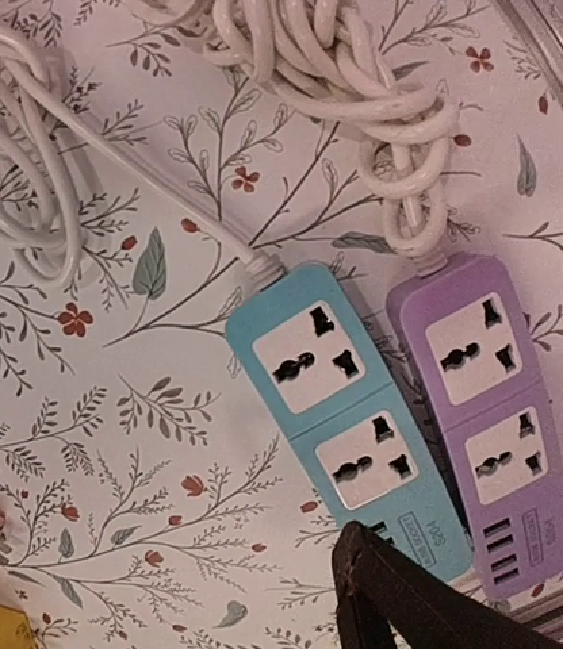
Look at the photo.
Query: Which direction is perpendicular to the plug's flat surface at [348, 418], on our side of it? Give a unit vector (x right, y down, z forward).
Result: (-0.07, 0.15, -0.99)
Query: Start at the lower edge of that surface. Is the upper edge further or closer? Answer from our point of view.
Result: Closer.
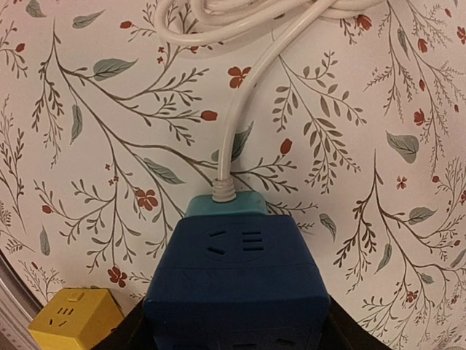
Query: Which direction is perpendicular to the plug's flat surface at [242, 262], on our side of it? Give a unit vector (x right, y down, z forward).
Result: (-0.02, -0.95, -0.31)
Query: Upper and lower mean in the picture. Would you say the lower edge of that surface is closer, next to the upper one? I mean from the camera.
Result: Yes.
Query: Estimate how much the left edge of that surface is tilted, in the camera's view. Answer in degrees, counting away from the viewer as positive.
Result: 0
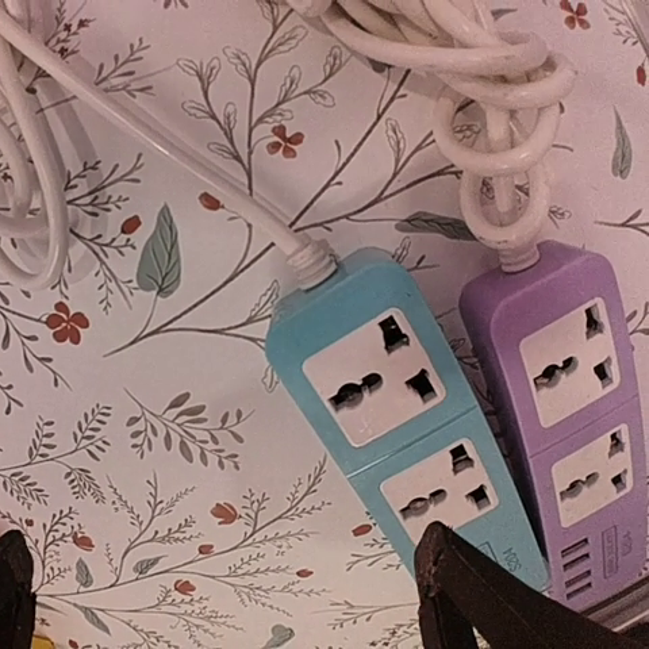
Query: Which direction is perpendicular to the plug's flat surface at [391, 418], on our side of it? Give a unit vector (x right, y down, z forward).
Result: (0.02, 0.25, -0.97)
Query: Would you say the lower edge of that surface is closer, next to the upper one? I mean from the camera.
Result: No.
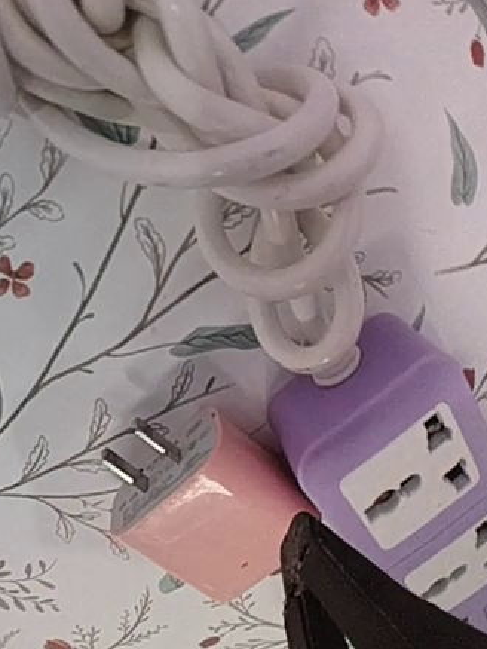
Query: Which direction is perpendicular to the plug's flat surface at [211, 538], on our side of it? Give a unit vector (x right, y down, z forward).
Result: (0.20, 0.30, -0.93)
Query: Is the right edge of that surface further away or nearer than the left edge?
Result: Further away.
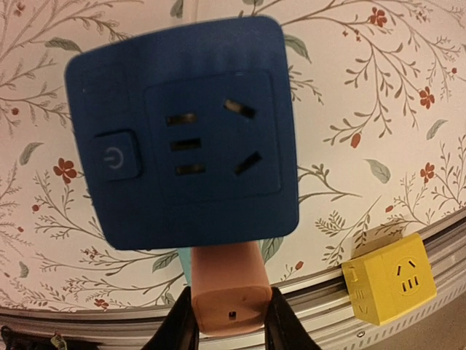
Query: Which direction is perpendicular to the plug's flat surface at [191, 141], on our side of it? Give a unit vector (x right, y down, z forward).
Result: (0.05, 0.29, -0.96)
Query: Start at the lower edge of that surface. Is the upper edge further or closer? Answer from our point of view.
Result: Closer.
